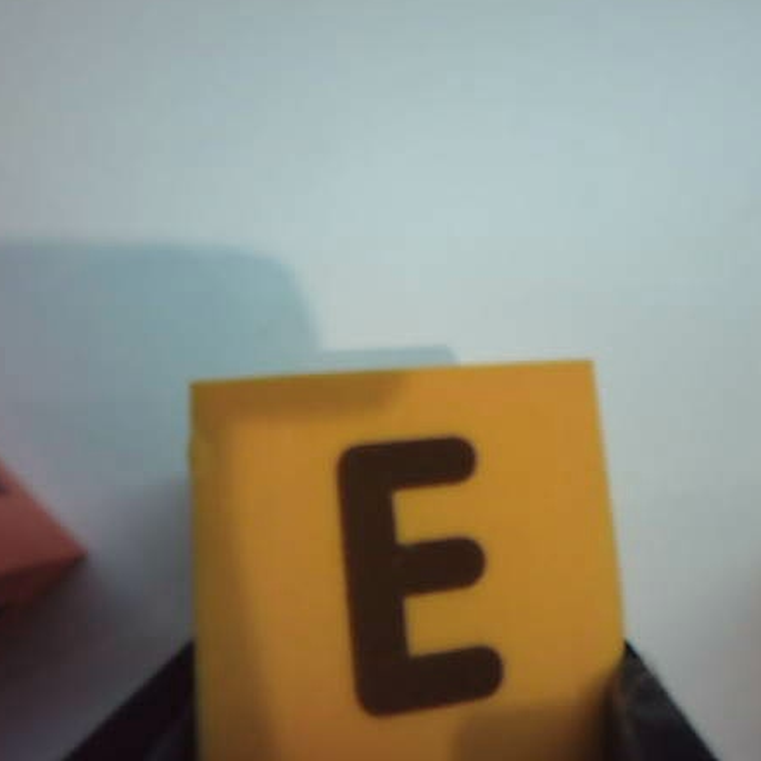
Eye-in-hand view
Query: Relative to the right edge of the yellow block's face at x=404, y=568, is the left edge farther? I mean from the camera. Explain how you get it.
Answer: Normal (right, down, forward): (0.12, -0.16, -0.98)
Result: No.
